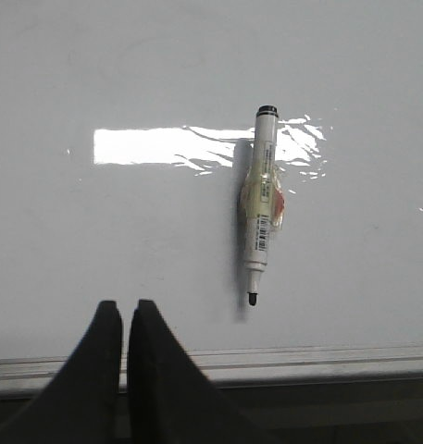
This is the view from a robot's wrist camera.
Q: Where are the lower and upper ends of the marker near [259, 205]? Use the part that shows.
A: [251, 304] and [267, 105]
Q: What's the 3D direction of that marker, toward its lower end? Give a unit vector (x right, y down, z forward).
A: [-0.11, 0.95, -0.28]
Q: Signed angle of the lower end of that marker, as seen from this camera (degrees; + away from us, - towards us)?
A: -20
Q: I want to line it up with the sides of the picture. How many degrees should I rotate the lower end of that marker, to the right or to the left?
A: turn it to the right by 5 degrees
